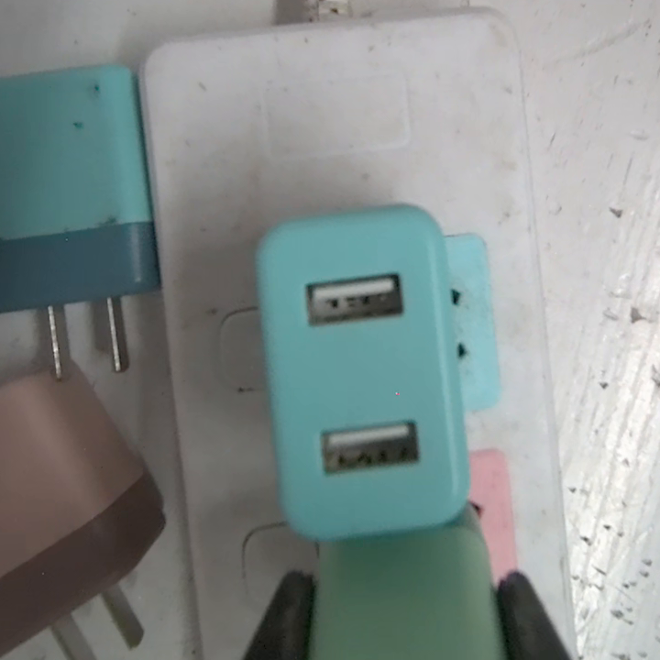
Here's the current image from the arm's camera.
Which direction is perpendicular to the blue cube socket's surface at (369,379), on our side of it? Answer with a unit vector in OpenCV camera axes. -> [-0.10, 0.11, -0.99]
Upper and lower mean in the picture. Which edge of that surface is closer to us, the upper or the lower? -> The upper edge.
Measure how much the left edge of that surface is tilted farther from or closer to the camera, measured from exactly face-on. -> 2° farther from the camera.
